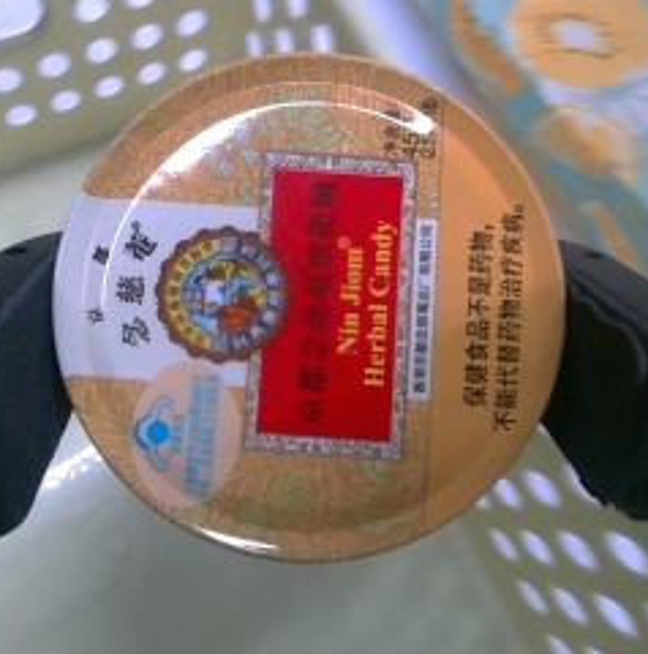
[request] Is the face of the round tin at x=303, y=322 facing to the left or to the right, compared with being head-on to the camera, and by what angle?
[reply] Right by 4°
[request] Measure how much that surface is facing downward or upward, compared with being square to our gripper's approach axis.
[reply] Up by 22°
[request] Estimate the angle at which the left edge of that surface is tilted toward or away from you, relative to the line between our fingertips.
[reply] 0°
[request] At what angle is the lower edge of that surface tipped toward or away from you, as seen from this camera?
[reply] Toward by 5°
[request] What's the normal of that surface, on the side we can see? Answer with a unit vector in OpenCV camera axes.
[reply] [0.11, -0.08, -0.99]
